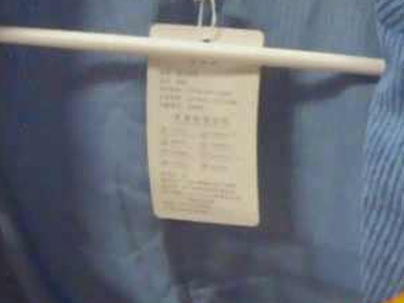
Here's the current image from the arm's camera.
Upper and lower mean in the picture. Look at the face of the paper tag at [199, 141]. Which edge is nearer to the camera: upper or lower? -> Upper
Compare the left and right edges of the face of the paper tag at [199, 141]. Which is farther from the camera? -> Left
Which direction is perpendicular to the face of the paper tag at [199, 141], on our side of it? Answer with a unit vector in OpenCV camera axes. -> [-0.20, 0.30, -0.93]
